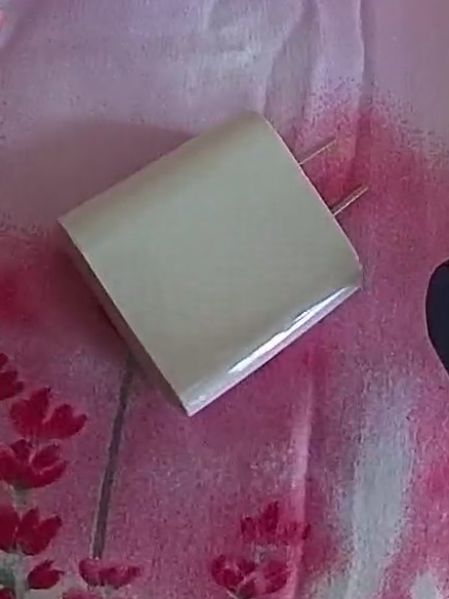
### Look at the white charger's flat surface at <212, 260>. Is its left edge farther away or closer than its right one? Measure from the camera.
Closer.

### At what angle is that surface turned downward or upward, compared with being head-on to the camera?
3° up.

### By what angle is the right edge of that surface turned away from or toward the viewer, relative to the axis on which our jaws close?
13° away.

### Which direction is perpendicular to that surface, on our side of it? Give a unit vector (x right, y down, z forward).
[0.30, 0.00, -0.95]

